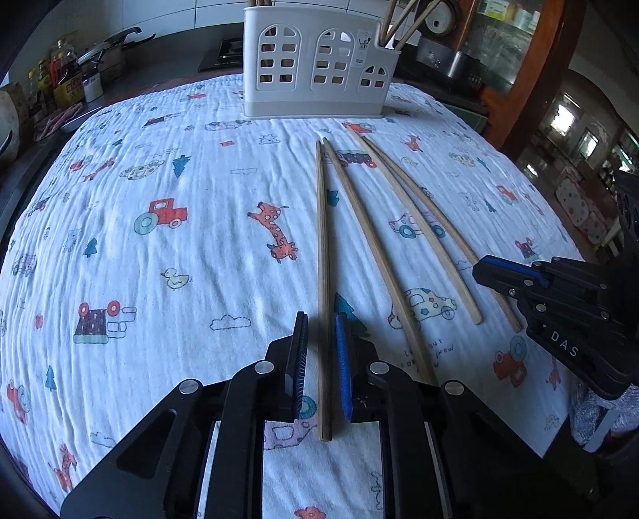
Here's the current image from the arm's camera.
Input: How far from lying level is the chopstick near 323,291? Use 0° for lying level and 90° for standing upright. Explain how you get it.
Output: Ends: upper 320,140; lower 326,441
Axis, lower to upper (right, down, forward): (-0.01, -0.84, 0.54)
Up: (0.13, -0.55, -0.82)
Result: 1 degree
